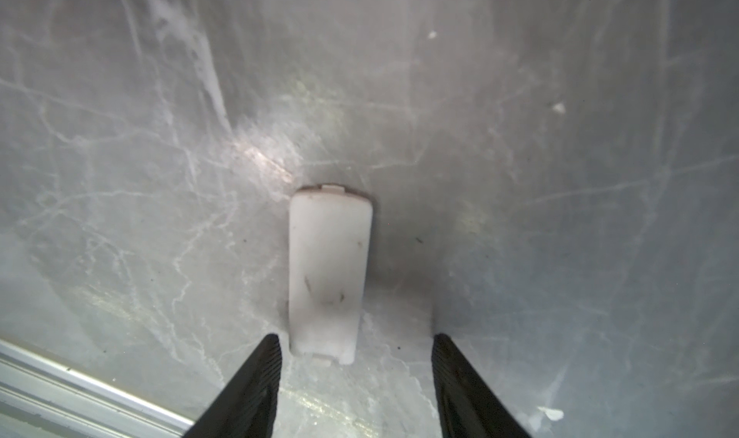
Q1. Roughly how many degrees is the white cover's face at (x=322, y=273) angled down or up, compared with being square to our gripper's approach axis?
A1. Up by 7°

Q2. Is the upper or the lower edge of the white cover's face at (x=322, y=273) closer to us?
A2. Upper

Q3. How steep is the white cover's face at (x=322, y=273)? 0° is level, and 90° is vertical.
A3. 7°

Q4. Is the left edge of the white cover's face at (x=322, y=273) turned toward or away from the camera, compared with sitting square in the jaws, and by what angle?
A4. Away by 3°

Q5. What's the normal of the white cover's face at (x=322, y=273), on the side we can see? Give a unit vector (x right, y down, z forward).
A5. x=-0.01, y=0.40, z=-0.92

